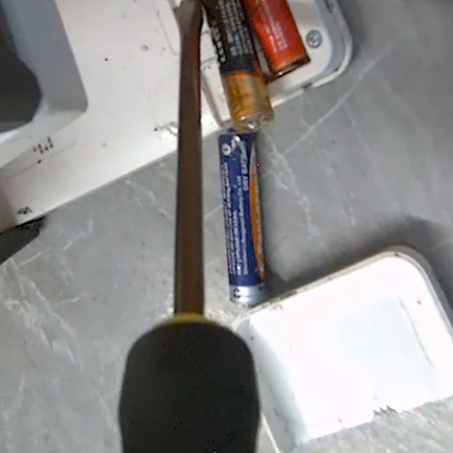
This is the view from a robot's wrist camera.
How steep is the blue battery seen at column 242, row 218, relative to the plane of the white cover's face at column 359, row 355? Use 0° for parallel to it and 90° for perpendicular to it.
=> 8°
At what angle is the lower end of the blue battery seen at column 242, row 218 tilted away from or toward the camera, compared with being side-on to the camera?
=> 6° away from the camera
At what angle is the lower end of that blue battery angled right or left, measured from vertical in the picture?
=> 4° right
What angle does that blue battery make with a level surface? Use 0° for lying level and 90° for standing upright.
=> 4°
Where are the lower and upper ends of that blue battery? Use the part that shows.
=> column 247, row 305 and column 237, row 134
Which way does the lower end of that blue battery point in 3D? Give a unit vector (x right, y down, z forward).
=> x=0.06, y=0.99, z=0.12
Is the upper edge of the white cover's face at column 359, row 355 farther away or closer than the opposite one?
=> closer
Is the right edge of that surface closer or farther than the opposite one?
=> closer
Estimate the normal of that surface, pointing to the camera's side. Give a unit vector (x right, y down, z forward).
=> x=-0.40, y=0.28, z=-0.87
